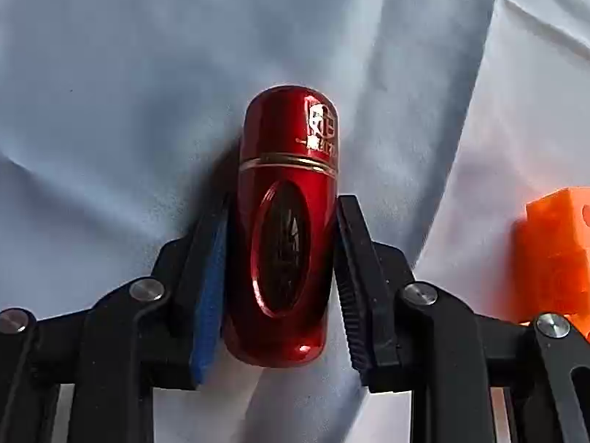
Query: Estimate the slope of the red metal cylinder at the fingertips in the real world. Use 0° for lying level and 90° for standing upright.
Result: 6 deg
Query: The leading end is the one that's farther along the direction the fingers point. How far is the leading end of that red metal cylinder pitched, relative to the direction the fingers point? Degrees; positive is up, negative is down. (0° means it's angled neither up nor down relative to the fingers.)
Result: 53
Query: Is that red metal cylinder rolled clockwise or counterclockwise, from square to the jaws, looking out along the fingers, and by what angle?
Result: Clockwise by 6 deg
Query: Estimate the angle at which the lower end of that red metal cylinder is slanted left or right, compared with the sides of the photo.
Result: Left by 5 deg
